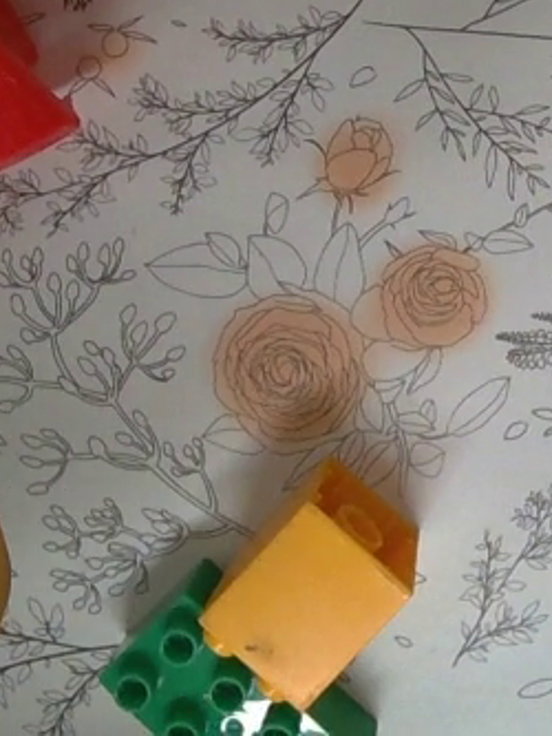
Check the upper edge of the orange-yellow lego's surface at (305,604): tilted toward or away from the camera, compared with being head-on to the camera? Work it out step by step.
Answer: Normal (right, down, forward): (-0.21, 0.23, -0.95)
Result: Toward.
